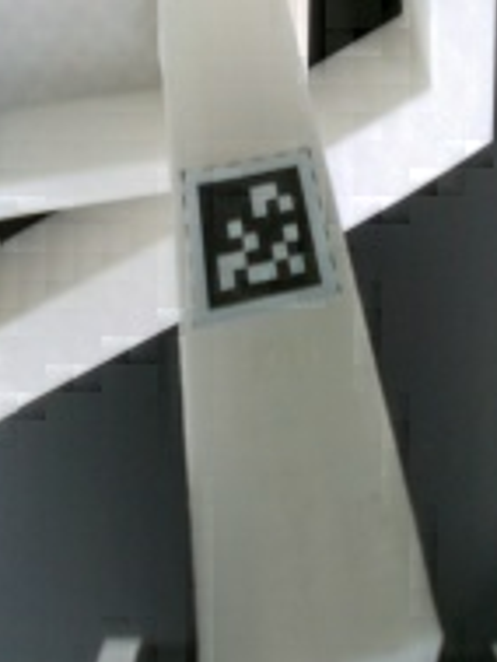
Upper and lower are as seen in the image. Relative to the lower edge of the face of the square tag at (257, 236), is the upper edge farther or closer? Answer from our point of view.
Farther.

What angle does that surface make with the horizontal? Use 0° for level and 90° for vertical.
84°.

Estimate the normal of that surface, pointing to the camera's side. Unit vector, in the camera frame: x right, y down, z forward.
x=-0.05, y=-0.68, z=-0.73

